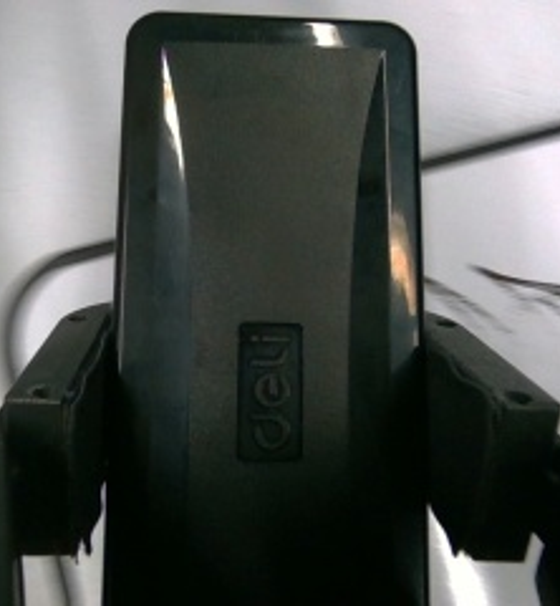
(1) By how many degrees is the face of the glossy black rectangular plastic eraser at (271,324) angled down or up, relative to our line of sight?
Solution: Up by 3°.
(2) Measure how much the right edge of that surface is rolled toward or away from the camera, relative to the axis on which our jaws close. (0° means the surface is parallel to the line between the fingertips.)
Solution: 0°.
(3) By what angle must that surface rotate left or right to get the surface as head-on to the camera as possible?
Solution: Turn it left by 7°.
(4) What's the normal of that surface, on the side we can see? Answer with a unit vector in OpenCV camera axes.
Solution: [0.15, -0.10, -0.98]
